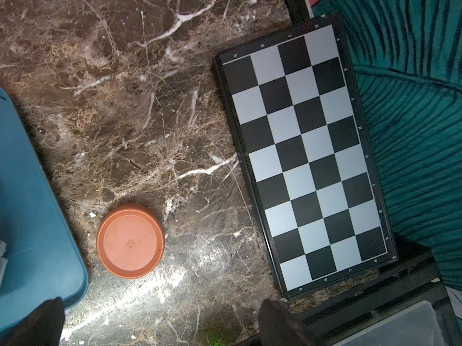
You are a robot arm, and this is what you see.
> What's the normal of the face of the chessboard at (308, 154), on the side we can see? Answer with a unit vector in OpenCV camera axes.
[0.35, -0.02, -0.94]
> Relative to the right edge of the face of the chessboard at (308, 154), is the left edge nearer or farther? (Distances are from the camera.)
nearer
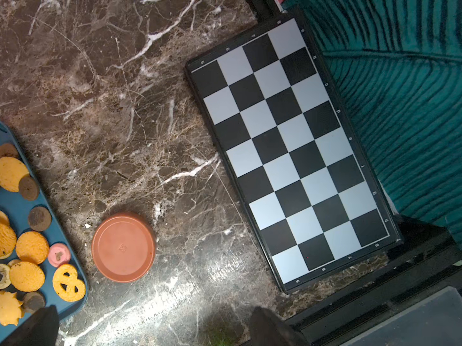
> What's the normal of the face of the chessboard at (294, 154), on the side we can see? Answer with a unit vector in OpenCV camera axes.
[0.28, -0.09, -0.96]
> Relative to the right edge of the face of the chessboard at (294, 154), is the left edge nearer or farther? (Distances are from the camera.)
nearer
